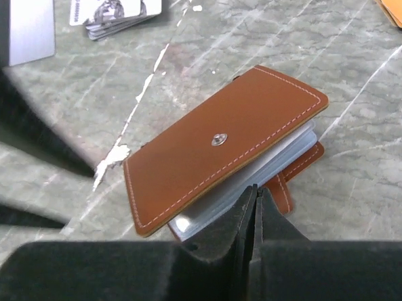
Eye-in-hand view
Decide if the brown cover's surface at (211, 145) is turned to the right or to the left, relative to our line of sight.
Left.
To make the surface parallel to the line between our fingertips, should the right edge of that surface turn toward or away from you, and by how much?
Turn it away from me by 21 deg.
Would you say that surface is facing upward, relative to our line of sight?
Yes.
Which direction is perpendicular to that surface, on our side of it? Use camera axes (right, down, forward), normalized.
x=-0.49, y=-0.68, z=-0.54
